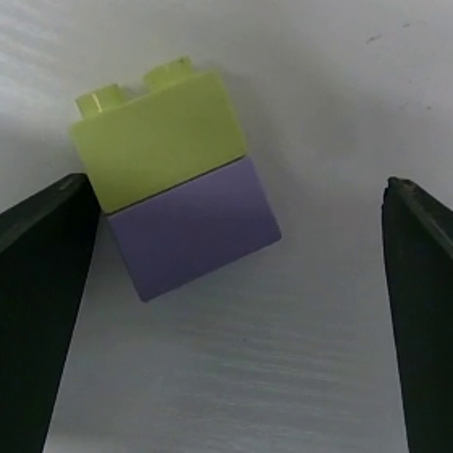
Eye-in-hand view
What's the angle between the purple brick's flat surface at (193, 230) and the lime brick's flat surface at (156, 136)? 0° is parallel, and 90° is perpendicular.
8°
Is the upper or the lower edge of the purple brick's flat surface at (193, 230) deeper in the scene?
lower
